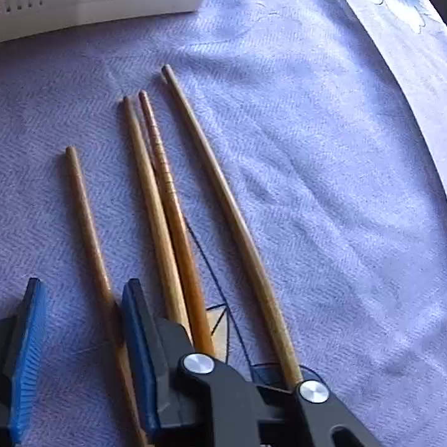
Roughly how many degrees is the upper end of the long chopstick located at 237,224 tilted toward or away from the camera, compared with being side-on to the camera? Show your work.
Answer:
Ends: upper 162,67; lower 294,388
Axis, lower to upper (right, down, forward): (-0.39, -0.92, 0.05)
Result: Away by 2°
